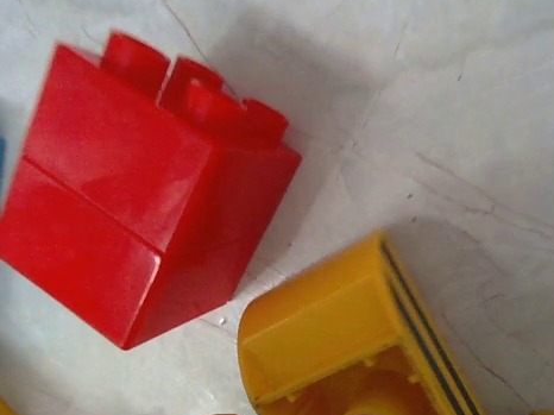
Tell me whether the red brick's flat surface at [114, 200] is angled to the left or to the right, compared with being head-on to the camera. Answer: left
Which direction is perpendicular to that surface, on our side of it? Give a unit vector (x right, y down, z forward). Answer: (-0.43, 0.06, -0.90)
